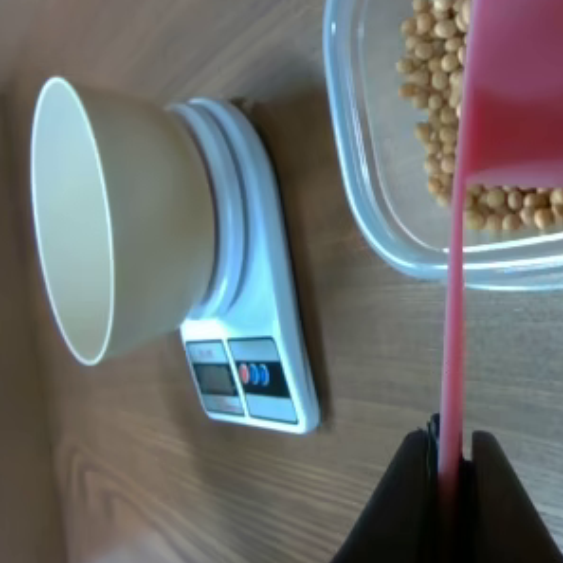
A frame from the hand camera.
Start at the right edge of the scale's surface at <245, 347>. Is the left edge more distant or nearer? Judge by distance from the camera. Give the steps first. Normal (right, down, forward): x=-0.84, y=0.25, z=-0.48
Result: More distant.
